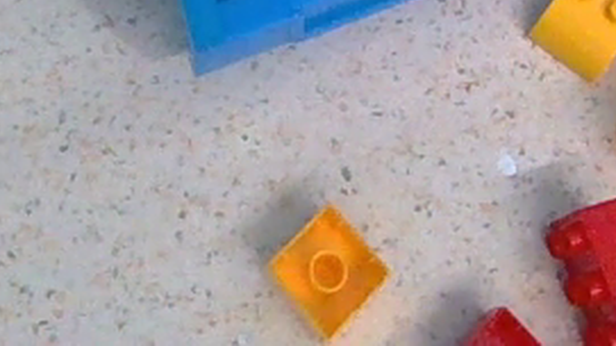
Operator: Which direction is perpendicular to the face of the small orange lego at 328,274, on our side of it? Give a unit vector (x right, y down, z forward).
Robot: x=0.12, y=-0.11, z=-0.99
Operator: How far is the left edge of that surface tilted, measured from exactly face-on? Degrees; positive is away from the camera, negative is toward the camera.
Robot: -8
